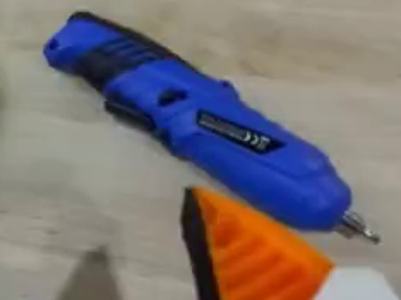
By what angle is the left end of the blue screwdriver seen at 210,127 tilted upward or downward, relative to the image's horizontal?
35° up.
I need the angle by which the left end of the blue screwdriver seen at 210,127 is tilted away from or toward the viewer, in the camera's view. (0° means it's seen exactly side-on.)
10° away.
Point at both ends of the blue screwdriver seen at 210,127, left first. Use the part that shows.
60,23 and 376,242
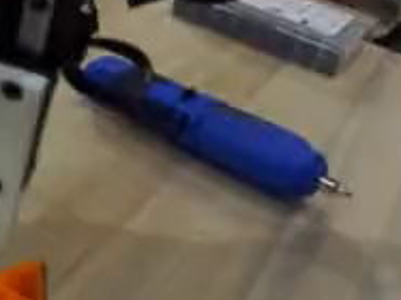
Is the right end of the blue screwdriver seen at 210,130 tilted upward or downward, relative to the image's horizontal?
Down.
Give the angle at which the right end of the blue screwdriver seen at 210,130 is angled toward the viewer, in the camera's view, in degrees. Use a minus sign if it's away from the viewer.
23
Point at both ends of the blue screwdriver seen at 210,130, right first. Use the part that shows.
348,197 and 77,67
